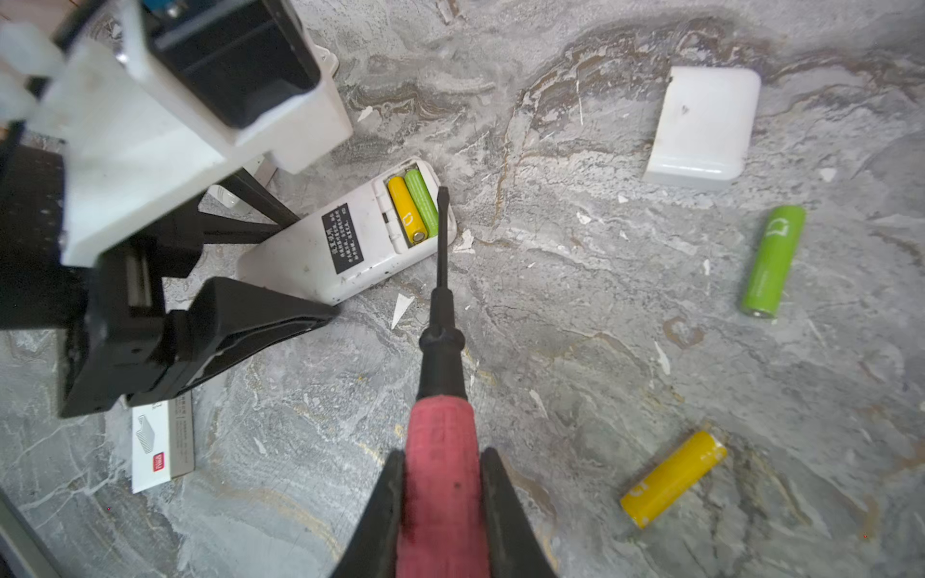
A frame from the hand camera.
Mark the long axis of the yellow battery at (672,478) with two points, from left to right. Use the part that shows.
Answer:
(629,516) and (715,438)
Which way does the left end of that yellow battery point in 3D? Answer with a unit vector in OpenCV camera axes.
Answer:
[-0.74, 0.68, 0.01]
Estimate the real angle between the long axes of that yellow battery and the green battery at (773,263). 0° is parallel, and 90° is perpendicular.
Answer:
26 degrees
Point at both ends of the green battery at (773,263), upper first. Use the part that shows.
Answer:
(788,205) and (758,317)
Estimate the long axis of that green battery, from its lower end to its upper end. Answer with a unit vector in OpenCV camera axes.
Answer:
[0.37, -0.92, 0.13]
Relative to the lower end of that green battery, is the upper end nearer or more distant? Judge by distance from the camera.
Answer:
more distant
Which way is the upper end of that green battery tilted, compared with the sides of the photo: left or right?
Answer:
right
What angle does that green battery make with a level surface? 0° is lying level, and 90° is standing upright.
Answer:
0 degrees
